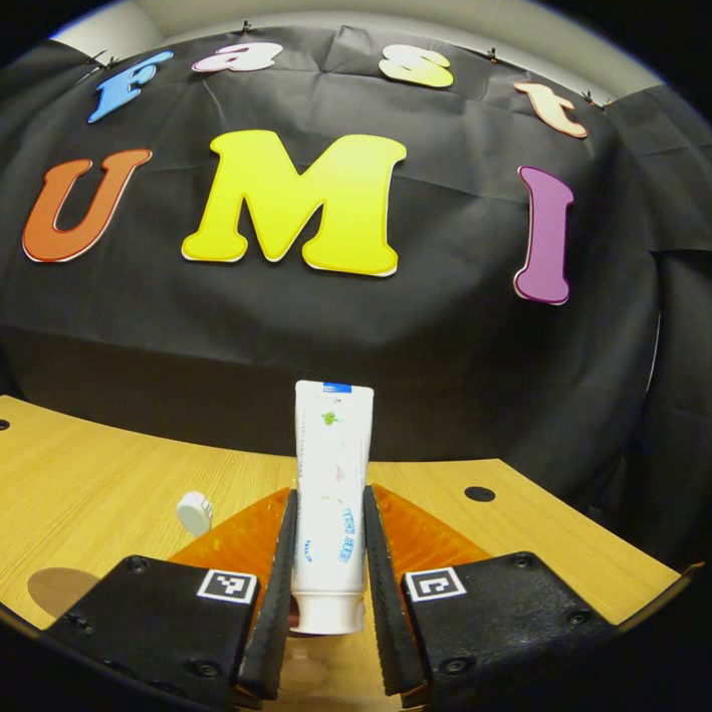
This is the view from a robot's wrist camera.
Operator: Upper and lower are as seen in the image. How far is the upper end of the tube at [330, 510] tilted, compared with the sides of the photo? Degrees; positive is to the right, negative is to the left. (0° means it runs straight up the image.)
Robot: 2
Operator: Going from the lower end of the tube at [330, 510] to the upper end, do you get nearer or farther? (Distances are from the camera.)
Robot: Farther
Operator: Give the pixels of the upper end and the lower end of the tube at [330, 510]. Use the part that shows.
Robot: [334, 381] and [326, 634]
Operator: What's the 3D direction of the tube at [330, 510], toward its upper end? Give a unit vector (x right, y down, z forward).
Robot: x=-0.02, y=-0.78, z=0.62
